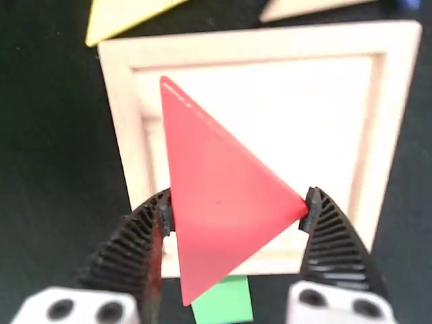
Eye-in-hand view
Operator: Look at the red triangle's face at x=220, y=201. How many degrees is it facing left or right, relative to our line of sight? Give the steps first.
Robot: Normal (right, down, forward): [-0.01, 0.47, -0.88]
Result: 0 deg.
